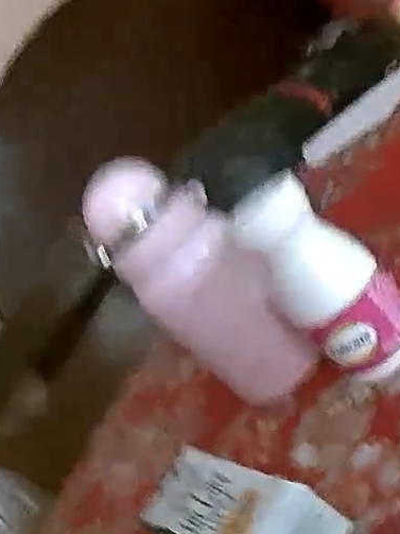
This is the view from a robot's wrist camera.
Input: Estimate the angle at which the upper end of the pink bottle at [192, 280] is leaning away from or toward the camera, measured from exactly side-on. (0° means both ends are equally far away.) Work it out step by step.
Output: Ends: upper [100, 167]; lower [288, 394]
Axis, lower to upper (right, down, forward): (-0.63, -0.76, -0.13)
Result: 8 degrees toward
